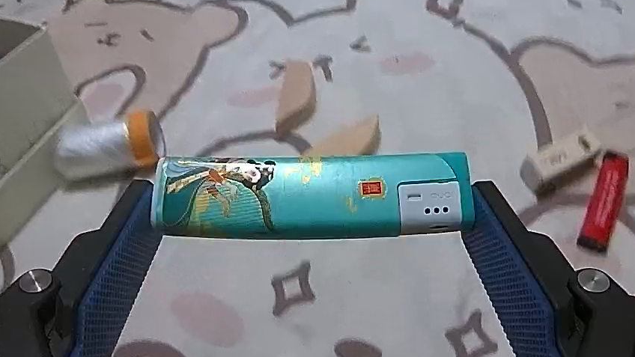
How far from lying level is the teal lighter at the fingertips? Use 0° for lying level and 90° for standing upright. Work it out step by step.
Ends: left (146, 196); right (476, 191)
Axis, right to left (right, down, forward): [-1.00, 0.02, 0.00]
Up: [-0.15, -0.67, -0.73]
Result: 8 degrees
